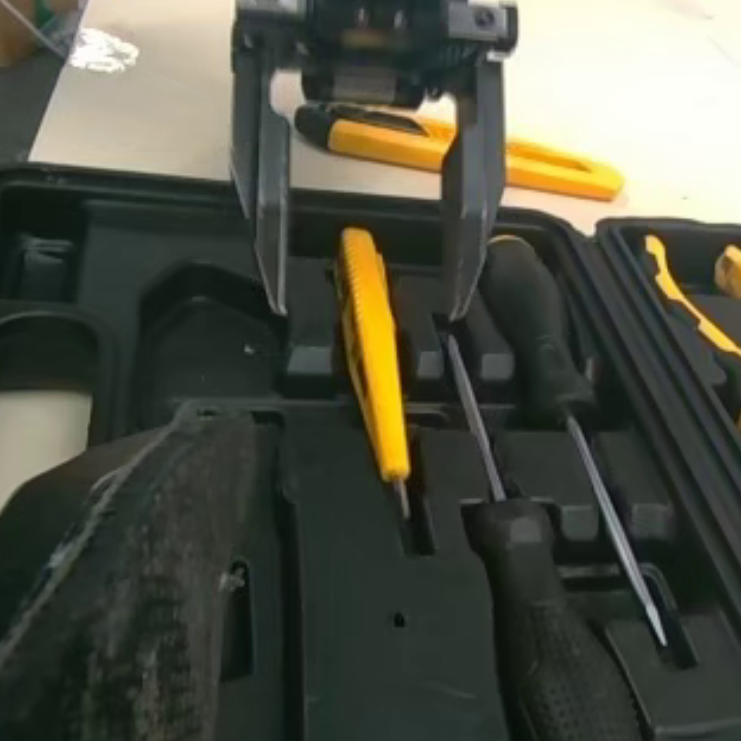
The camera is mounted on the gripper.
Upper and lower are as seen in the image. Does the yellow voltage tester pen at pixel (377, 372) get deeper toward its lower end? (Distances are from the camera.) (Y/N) N
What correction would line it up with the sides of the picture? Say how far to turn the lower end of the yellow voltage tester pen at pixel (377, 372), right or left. turn it left by 10°
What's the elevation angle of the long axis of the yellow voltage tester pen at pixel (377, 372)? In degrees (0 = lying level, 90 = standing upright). 8°
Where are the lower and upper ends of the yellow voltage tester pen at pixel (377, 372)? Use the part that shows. (403, 517) and (351, 228)
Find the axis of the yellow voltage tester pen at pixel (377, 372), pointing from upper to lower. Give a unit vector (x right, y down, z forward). [0.13, 0.74, -0.66]
